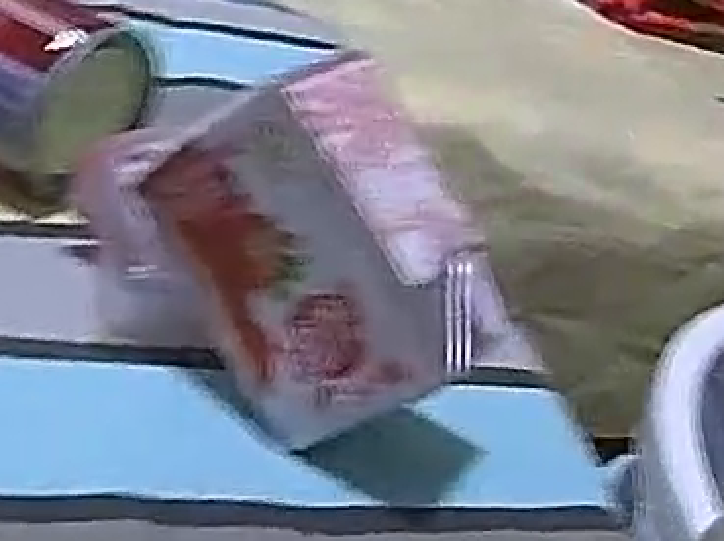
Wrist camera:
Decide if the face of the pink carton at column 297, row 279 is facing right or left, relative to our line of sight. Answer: Left
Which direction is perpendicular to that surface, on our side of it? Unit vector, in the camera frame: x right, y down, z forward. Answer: x=-0.50, y=0.31, z=-0.81
